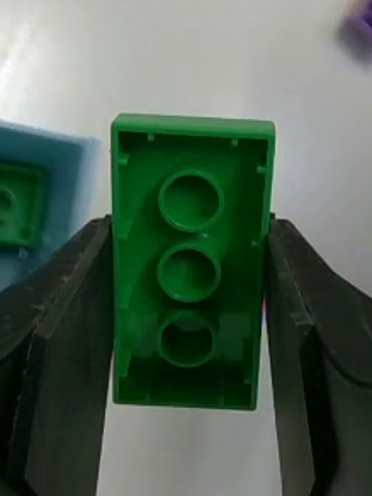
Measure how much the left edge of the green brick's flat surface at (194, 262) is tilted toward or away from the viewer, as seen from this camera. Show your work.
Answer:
Normal (right, down, forward): x=-0.03, y=0.32, z=-0.95
Result: Away by 1 degree
